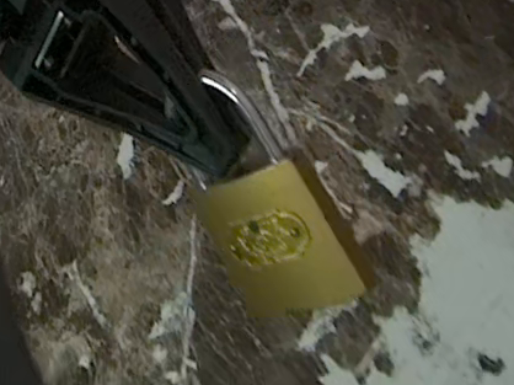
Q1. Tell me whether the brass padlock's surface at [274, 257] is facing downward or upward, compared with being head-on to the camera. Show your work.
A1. Normal (right, down, forward): [-0.40, 0.38, -0.83]
Result: Down.

